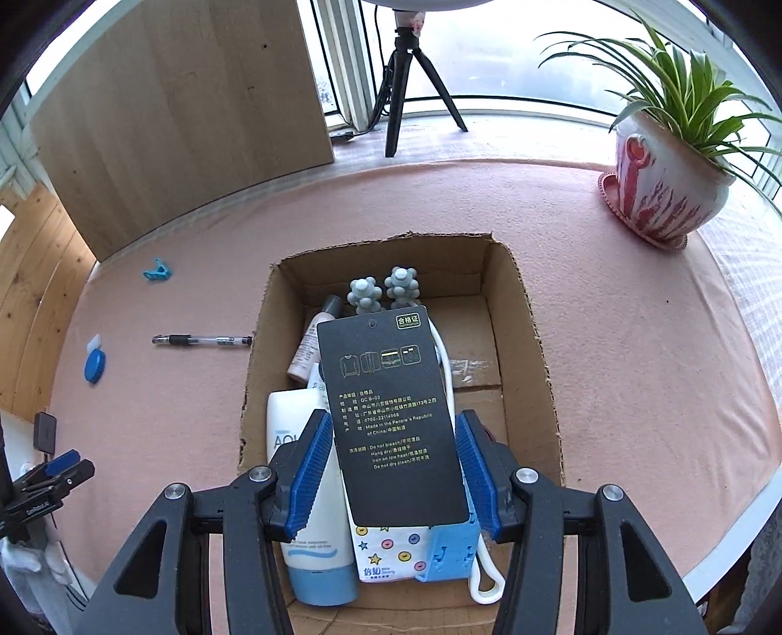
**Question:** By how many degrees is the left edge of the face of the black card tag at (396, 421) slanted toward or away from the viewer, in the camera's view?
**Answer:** 3 degrees away

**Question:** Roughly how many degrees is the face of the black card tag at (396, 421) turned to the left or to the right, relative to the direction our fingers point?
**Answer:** 4 degrees left

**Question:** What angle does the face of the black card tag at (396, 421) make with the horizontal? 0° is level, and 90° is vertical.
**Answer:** 13 degrees

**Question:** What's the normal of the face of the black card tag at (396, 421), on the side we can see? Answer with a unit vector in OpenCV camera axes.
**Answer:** (-0.07, -0.29, -0.95)

